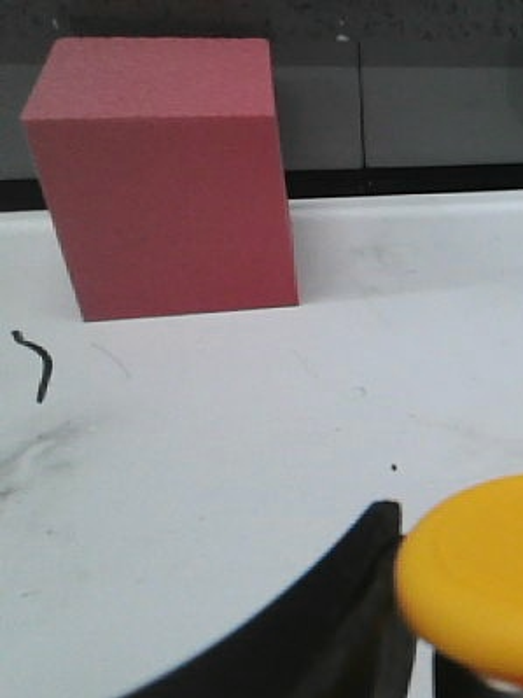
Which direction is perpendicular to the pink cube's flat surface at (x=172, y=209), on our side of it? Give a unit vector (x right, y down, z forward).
x=0.02, y=0.62, z=-0.78

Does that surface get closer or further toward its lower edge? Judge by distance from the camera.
further

